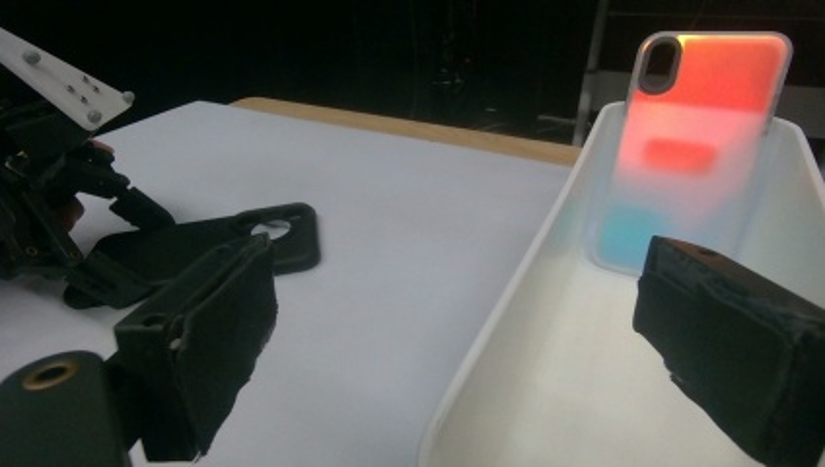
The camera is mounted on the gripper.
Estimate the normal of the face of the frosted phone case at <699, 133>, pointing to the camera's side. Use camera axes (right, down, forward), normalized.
x=-0.36, y=0.29, z=-0.89
